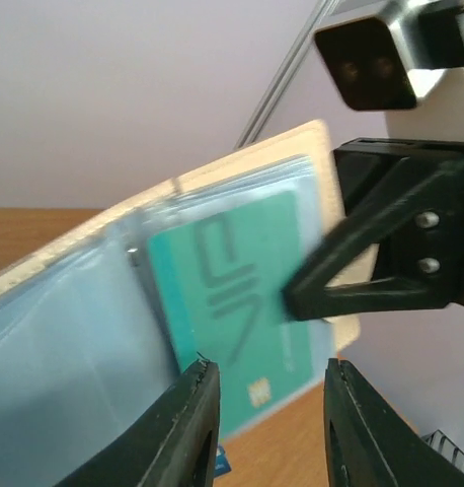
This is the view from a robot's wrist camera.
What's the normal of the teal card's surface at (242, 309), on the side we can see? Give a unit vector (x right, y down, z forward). x=0.48, y=0.26, z=-0.84
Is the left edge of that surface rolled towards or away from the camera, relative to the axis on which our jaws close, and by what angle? 35° towards.
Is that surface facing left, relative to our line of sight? No.
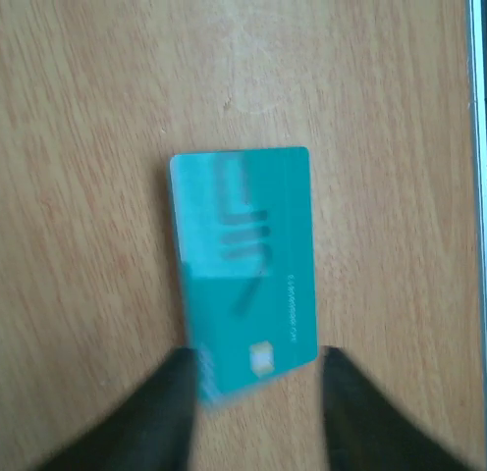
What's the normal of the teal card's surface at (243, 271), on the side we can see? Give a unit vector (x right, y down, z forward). x=0.44, y=0.13, z=-0.89
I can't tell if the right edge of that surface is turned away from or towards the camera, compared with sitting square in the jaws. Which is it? Away.
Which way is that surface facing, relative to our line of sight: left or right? Right.
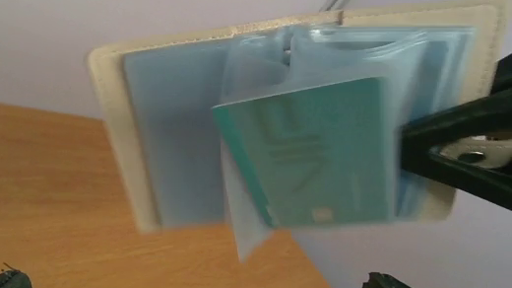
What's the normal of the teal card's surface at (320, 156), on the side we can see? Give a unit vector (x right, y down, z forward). x=0.05, y=0.58, z=-0.81
